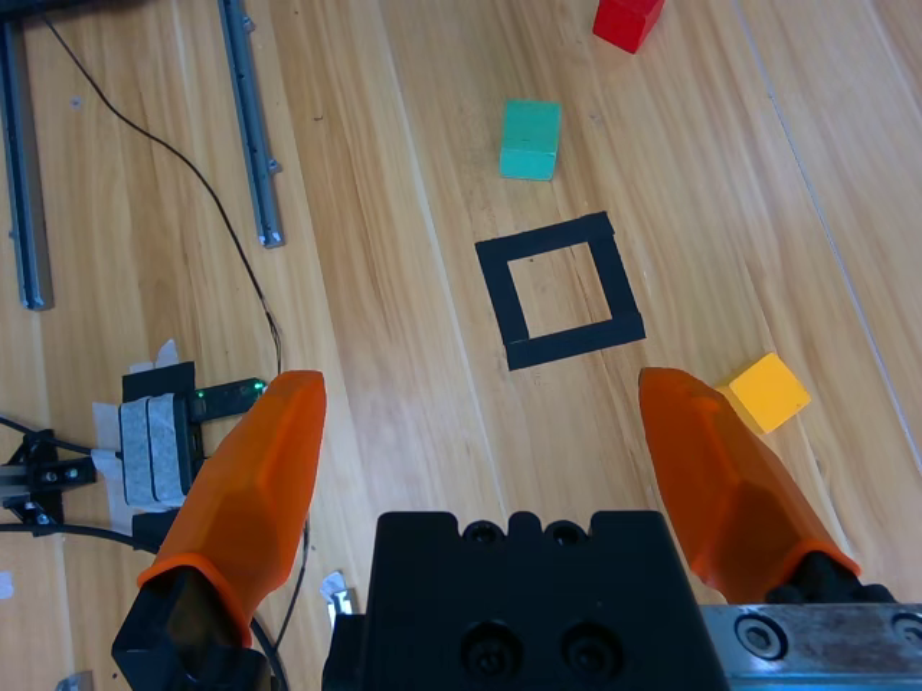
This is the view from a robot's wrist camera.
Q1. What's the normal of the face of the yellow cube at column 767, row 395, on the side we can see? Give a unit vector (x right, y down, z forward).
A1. x=-0.07, y=-0.20, z=-0.98

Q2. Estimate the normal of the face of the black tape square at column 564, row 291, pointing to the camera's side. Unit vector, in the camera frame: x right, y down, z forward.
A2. x=-0.05, y=-0.21, z=-0.98

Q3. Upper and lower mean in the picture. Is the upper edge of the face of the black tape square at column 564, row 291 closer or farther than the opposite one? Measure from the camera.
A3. Farther

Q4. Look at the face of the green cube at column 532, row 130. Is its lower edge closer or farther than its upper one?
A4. Closer

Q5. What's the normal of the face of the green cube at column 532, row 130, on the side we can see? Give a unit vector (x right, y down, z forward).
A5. x=-0.03, y=-0.20, z=-0.98

